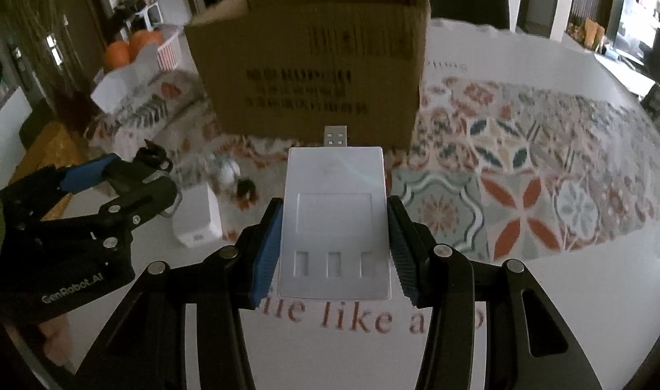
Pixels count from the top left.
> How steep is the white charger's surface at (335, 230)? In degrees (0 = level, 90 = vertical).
15 deg
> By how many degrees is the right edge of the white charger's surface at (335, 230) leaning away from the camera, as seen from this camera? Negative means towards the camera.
-3
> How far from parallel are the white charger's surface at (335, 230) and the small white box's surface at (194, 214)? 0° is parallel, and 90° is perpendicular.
15 deg
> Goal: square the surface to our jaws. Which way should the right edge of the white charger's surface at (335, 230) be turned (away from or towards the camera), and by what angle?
Turn it away from the camera by 4 deg
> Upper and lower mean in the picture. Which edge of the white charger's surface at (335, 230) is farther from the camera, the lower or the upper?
Upper
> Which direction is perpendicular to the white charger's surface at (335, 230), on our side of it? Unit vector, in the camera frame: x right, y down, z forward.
[-0.07, -0.29, -0.95]
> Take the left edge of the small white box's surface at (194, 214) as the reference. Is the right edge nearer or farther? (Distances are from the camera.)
Nearer
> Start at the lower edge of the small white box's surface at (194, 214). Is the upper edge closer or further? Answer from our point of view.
Further
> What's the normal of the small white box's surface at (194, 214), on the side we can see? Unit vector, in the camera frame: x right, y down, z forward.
[-0.10, -0.52, -0.85]
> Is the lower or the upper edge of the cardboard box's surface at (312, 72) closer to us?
Upper
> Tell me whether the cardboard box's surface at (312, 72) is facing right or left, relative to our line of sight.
Left
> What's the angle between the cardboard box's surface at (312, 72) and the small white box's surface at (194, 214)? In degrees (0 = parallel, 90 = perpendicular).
89 deg
